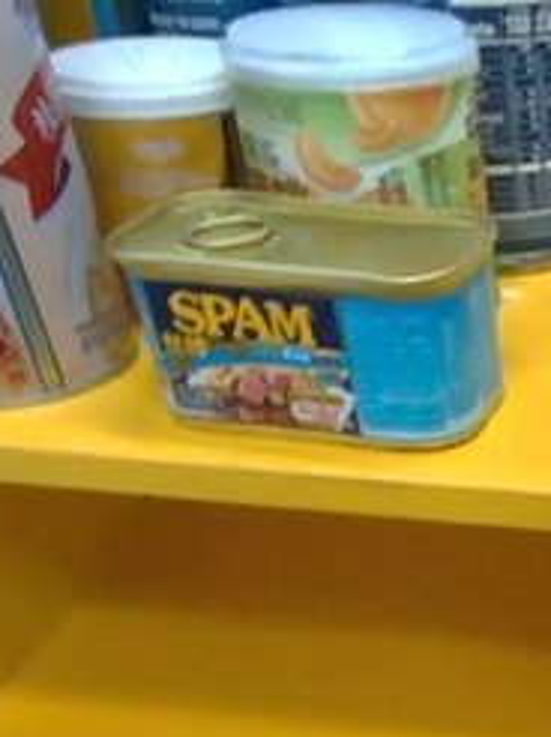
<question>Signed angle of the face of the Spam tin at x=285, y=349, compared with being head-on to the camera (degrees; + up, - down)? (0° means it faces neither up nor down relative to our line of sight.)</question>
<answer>-26</answer>
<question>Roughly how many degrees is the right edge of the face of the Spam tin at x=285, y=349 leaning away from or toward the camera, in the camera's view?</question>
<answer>30 deg toward the camera</answer>
